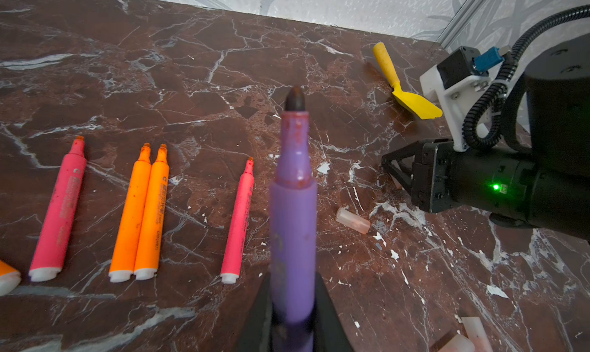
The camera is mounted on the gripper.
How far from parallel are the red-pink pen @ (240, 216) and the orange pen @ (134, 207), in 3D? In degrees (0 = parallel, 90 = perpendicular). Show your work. Ends: upper (250, 157); lower (228, 284)
Axis, lower to upper (right, down, forward): x=0.03, y=-0.85, z=0.53
Other ends: upper (147, 143); lower (118, 282)
Other axis, lower to upper: x=-0.19, y=-0.86, z=0.48
Result: 13 deg
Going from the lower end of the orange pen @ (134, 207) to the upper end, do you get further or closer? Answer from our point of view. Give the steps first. Ends: upper (147, 143); lower (118, 282)
Axis, lower to upper (right, down, forward): x=-0.19, y=-0.86, z=0.48
Result: Further
